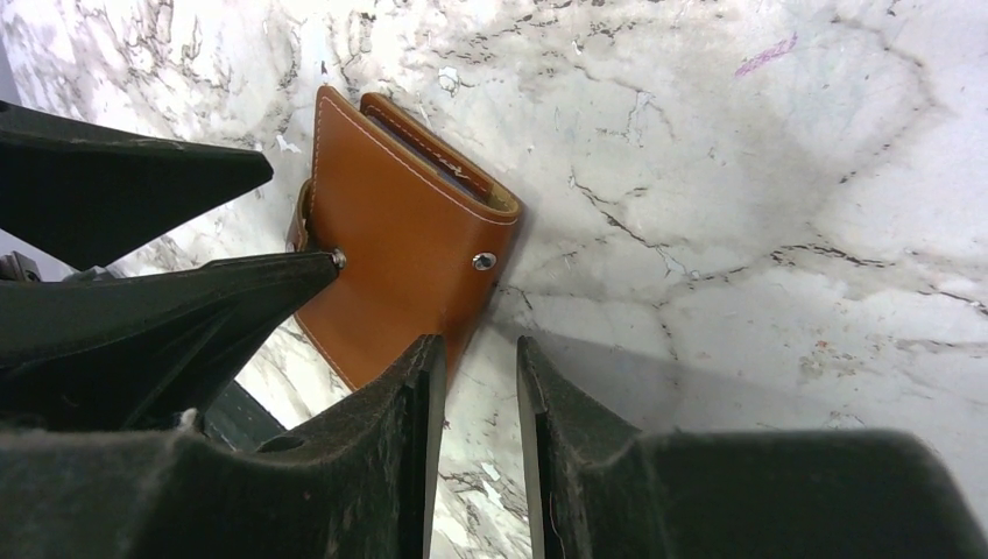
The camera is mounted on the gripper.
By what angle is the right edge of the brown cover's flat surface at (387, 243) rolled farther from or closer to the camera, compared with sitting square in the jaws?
Closer by 37°
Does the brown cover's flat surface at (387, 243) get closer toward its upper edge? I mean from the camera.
Yes
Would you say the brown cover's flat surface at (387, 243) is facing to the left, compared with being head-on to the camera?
Yes
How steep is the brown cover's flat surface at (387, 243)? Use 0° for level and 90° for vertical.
2°
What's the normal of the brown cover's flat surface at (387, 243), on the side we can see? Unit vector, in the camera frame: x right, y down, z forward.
(-0.61, 0.30, -0.73)
